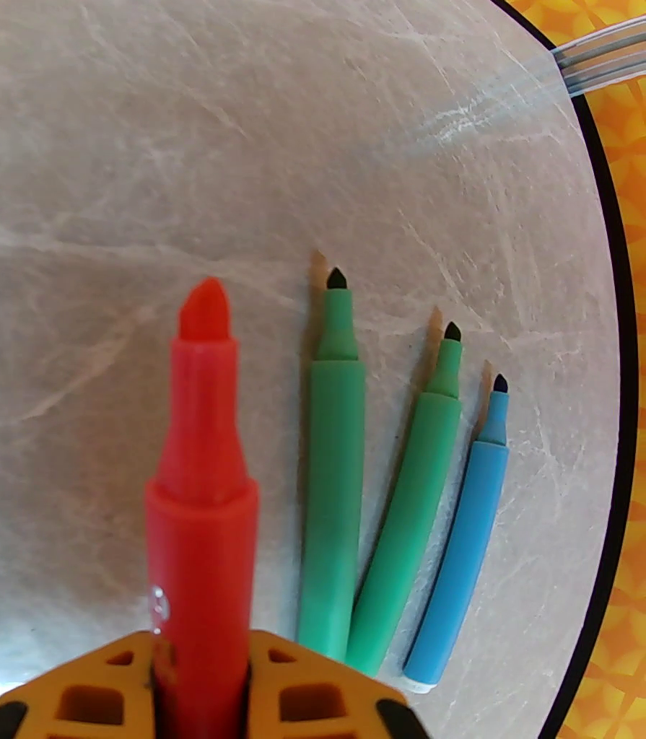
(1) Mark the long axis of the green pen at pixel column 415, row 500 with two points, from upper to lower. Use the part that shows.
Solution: column 454, row 323 and column 352, row 670
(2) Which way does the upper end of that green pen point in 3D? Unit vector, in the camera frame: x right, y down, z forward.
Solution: (0.26, -0.94, 0.23)
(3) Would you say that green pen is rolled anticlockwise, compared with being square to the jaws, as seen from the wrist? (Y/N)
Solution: N
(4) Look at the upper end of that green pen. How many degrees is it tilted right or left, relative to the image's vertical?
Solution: 16 degrees right
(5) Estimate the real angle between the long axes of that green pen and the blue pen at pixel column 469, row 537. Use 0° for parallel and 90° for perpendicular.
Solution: 5 degrees
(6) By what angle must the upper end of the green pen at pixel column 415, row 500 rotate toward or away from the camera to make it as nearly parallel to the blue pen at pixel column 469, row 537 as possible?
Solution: turn it 4 degrees toward the camera
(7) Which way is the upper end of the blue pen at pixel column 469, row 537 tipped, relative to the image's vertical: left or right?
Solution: right
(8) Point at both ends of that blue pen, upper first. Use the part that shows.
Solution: column 502, row 375 and column 412, row 691
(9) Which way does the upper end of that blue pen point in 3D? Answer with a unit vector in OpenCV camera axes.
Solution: (0.21, -0.96, 0.17)
